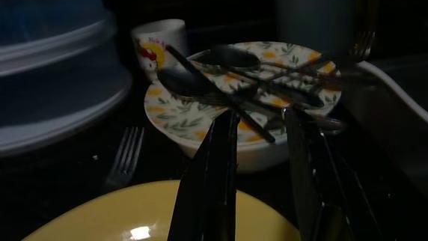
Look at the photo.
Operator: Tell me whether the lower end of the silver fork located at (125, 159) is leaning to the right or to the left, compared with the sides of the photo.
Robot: left
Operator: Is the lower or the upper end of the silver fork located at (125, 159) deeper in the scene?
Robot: upper
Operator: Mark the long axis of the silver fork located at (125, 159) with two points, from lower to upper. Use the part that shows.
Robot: (112, 194) and (137, 126)
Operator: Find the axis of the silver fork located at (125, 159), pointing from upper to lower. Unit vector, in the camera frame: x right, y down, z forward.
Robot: x=0.04, y=0.53, z=-0.85
